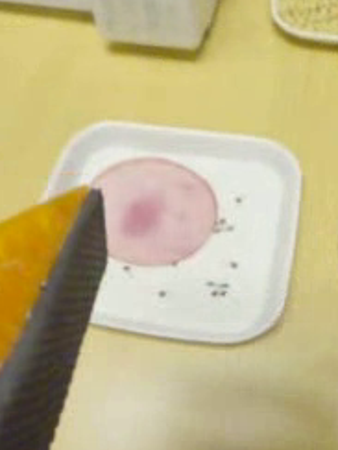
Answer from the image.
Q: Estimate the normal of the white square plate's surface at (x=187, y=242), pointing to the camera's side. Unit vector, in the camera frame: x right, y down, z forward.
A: x=-0.09, y=-0.43, z=-0.90
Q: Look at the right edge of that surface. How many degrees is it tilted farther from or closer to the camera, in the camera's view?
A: closer by 4°
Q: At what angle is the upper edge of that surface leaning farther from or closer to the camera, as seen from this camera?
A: farther by 24°
